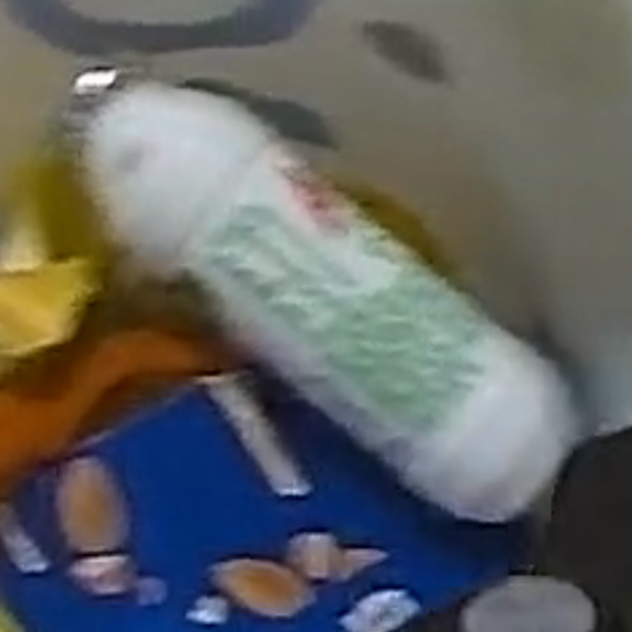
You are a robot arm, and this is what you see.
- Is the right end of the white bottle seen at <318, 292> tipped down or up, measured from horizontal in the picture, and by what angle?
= Down by 39 deg.
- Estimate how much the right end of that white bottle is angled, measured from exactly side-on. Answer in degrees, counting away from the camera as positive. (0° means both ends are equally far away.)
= 3
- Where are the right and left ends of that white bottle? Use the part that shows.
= <557, 479> and <90, 93>
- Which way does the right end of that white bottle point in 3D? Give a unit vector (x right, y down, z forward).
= (0.78, 0.62, 0.05)
